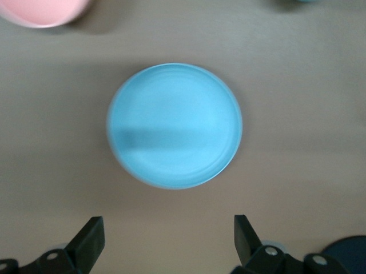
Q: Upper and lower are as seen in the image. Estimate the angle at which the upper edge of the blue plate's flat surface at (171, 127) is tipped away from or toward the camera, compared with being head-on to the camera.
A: 16° toward.
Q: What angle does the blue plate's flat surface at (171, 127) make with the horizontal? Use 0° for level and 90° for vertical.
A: 1°.
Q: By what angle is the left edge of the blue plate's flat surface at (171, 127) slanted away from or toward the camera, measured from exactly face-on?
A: 5° away.
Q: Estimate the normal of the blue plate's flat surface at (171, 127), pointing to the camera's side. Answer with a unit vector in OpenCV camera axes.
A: x=-0.03, y=0.32, z=-0.95
